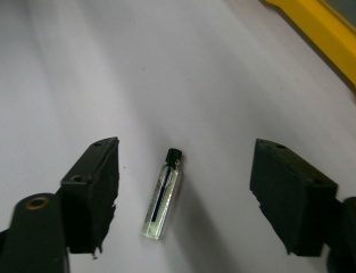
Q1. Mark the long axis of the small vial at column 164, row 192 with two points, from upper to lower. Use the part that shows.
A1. column 177, row 149 and column 150, row 238

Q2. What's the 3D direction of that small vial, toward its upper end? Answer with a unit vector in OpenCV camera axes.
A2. x=0.27, y=-0.91, z=0.31

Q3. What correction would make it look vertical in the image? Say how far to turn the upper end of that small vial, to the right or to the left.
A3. turn it to the left by 17 degrees

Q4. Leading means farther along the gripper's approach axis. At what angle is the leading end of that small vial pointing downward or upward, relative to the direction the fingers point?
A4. upward by 55 degrees

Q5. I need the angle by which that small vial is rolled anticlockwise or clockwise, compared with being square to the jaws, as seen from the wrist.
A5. clockwise by 21 degrees

